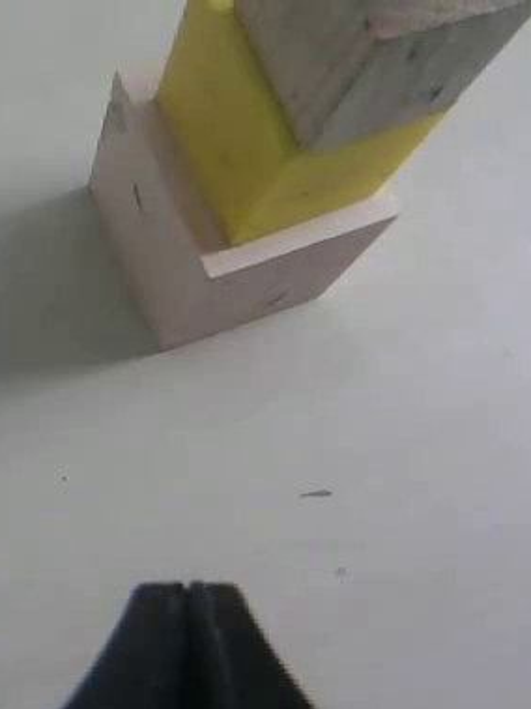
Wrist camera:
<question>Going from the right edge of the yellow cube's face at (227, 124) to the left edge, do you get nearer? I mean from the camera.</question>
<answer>No</answer>
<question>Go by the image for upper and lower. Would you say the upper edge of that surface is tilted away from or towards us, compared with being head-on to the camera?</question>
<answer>Towards us</answer>
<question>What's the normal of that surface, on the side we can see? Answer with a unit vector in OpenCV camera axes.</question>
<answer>(-0.82, 0.39, -0.42)</answer>
